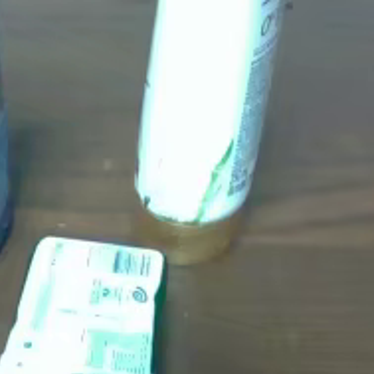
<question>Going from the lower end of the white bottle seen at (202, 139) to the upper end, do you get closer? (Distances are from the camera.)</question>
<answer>Yes</answer>
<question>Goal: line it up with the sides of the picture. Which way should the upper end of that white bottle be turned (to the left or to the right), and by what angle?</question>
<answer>Turn it 8 deg left</answer>
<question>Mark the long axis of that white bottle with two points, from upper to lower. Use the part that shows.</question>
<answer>(221, 0) and (184, 263)</answer>
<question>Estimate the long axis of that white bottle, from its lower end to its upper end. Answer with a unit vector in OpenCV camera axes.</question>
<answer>[0.09, -0.85, -0.52]</answer>
